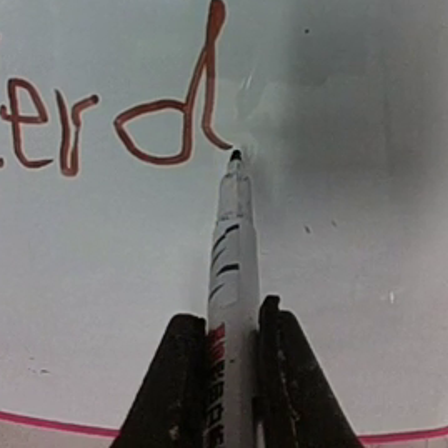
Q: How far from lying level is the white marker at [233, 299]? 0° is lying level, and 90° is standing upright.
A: 44 degrees
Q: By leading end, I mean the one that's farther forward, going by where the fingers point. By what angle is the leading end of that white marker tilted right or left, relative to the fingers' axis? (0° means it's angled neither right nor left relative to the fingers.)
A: 1 degree right
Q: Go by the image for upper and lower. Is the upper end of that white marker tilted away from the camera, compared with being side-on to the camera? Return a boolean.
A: true
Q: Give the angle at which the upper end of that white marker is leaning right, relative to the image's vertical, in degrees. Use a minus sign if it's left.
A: 1
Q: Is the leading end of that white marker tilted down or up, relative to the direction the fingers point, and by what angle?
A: 18 degrees down
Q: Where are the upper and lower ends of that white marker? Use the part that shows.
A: [236, 150] and [230, 447]
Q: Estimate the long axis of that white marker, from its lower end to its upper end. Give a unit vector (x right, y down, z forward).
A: (0.03, -0.44, 0.90)
